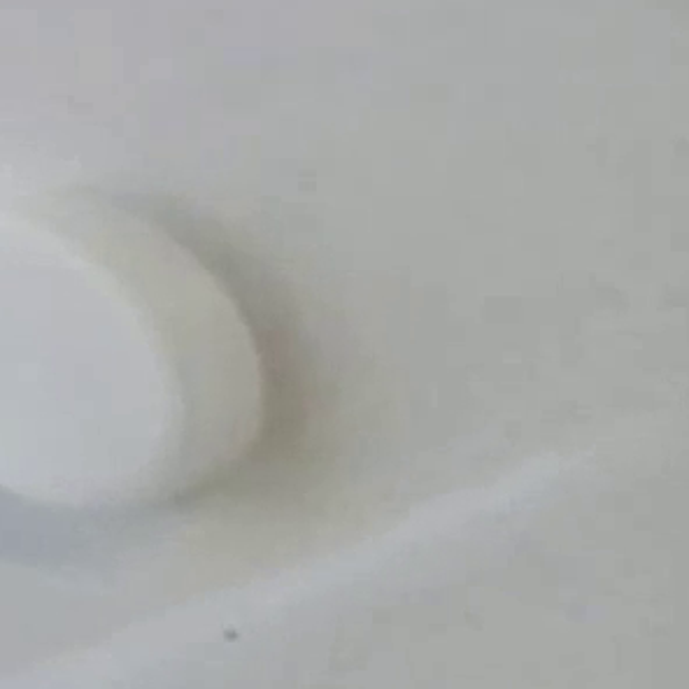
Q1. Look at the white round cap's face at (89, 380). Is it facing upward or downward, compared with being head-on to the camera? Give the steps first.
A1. Normal (right, down, forward): (-0.56, 0.11, -0.82)
Result: downward

